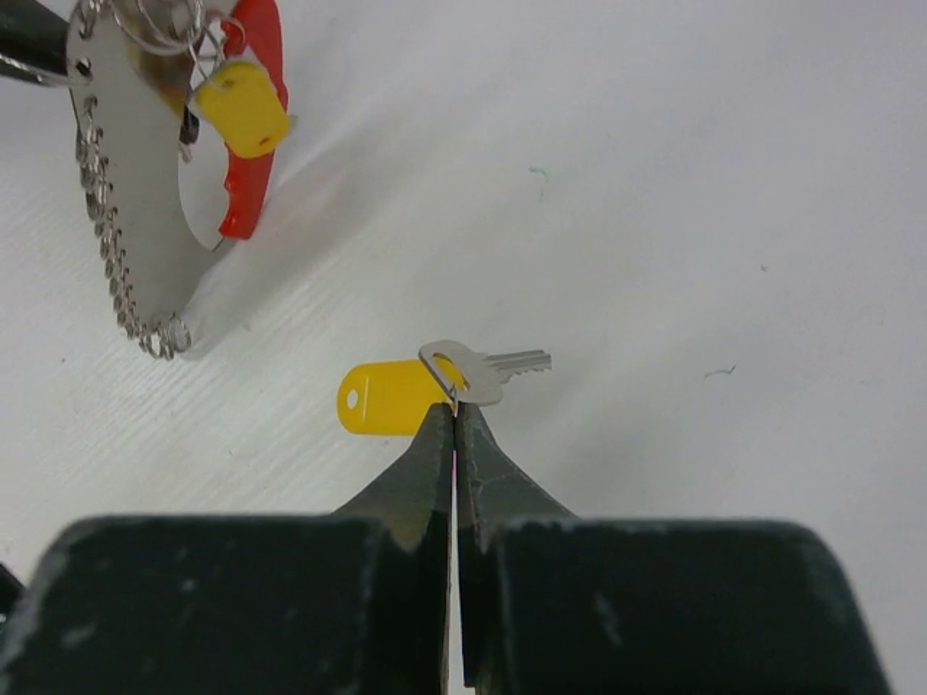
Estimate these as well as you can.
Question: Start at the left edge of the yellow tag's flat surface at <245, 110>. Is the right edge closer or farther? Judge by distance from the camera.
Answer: Farther.

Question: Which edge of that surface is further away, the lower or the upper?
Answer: The lower edge.

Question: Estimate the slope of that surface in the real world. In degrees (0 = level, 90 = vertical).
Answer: 73 degrees.

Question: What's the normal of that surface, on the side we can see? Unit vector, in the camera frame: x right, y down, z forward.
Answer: x=0.52, y=0.81, z=-0.28

